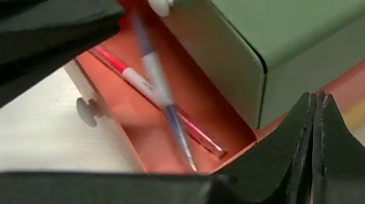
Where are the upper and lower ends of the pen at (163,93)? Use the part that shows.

(133,13) and (193,172)

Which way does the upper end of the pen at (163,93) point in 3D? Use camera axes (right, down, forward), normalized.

(-0.32, -0.82, 0.48)

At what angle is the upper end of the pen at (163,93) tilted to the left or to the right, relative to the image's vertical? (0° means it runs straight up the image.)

21 degrees to the left

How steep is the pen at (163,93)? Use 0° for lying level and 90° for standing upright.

2 degrees

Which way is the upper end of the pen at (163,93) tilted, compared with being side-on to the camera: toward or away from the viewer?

Away from the viewer

